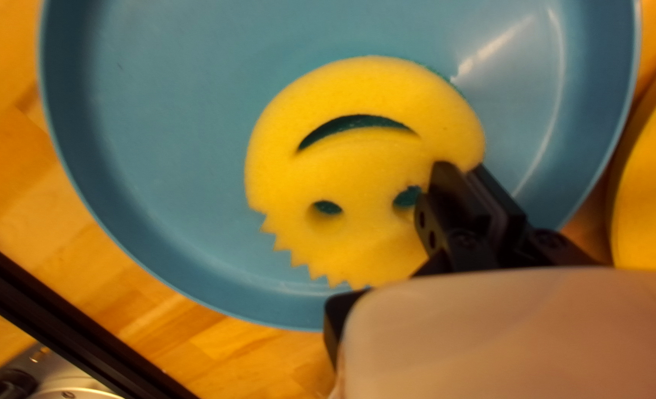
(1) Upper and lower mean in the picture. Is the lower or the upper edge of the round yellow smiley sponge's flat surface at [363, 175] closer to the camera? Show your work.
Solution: Normal (right, down, forward): [-0.04, 0.54, -0.84]
Result: upper
